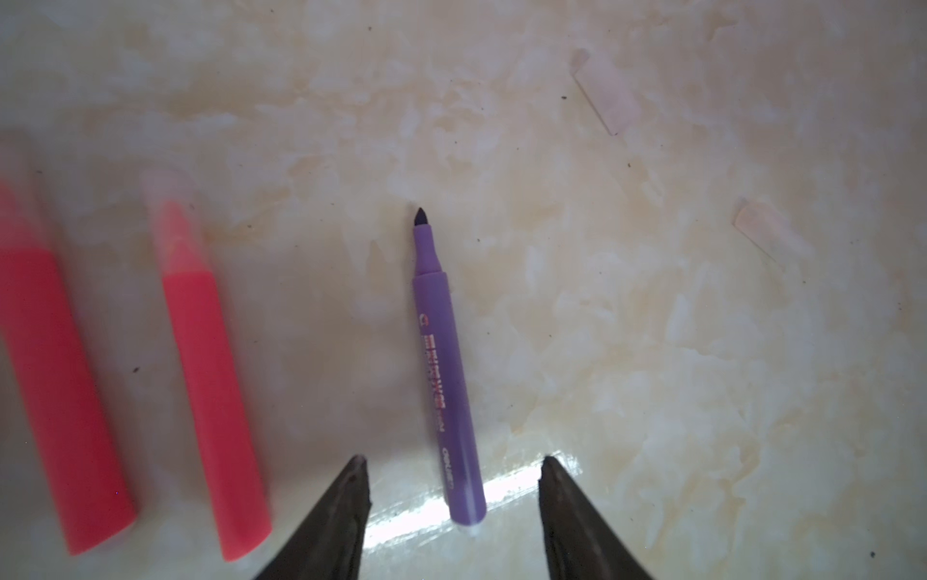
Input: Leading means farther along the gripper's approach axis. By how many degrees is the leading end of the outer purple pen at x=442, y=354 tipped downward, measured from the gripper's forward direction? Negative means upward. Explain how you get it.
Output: Ends: upper x=417, y=208; lower x=470, y=525
Axis, lower to upper (right, down, forward): [-0.18, -0.98, 0.05]
Fingers: [-0.05, -0.45, 0.89]
Result: -60
